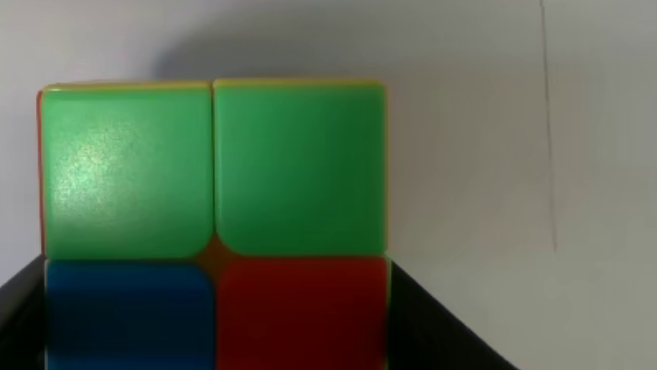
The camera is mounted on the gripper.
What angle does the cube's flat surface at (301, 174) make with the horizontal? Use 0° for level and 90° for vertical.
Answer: 11 deg
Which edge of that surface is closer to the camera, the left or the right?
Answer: left
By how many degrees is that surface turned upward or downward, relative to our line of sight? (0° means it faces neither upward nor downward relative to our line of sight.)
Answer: 5 deg down
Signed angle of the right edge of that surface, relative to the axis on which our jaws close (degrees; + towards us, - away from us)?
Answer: -1
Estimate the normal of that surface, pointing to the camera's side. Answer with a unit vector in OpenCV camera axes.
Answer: x=0.20, y=0.10, z=-0.97
